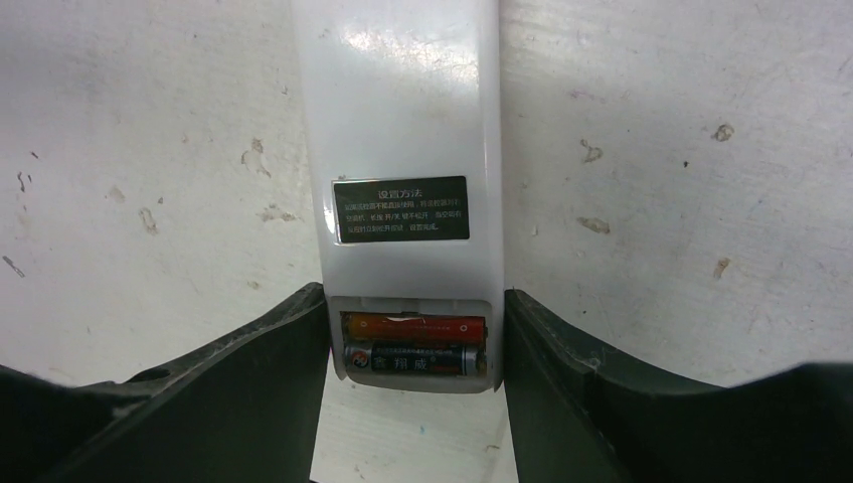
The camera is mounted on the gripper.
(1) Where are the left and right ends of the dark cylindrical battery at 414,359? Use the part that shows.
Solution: 344,356 and 484,362
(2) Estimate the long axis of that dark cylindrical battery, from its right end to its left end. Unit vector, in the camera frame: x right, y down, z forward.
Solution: x=-0.99, y=0.00, z=0.14
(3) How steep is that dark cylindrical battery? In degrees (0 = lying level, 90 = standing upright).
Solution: 4°.
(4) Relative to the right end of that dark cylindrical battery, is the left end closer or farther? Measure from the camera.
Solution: Farther.
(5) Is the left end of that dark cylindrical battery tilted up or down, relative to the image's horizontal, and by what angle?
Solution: 2° up.
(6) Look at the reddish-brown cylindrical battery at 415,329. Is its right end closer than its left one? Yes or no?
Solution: Yes.
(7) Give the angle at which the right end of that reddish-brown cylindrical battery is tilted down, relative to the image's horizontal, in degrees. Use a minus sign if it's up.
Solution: 2
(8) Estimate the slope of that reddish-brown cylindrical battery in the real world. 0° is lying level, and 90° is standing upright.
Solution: 2°.
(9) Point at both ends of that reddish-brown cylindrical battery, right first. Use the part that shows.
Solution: 485,330 and 345,327
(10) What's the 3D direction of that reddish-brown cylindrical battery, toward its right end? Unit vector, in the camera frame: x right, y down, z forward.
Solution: x=0.98, y=-0.01, z=-0.18
